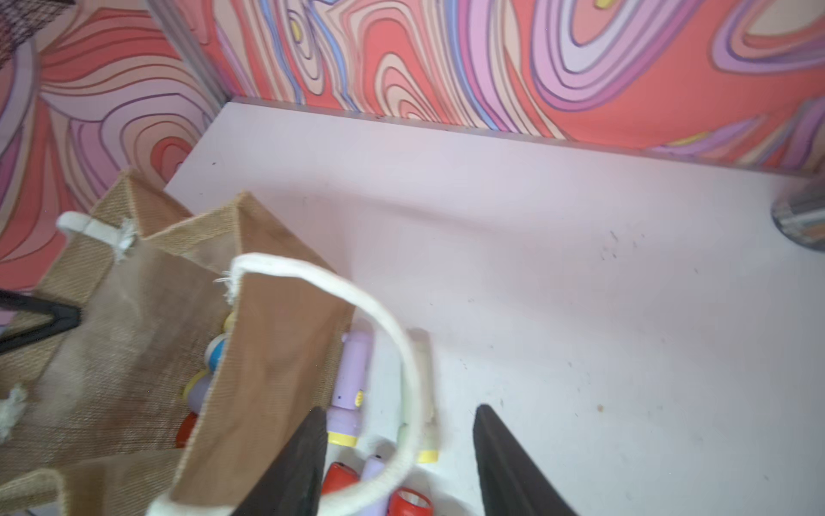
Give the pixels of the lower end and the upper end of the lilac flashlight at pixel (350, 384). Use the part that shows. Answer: (338, 445) and (359, 330)
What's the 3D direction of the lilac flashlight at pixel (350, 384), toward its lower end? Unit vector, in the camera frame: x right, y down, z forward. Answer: [-0.09, 0.84, -0.53]
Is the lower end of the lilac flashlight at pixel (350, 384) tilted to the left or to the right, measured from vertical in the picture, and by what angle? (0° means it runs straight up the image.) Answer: 10° left
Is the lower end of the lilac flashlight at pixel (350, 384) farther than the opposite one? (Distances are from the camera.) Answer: no
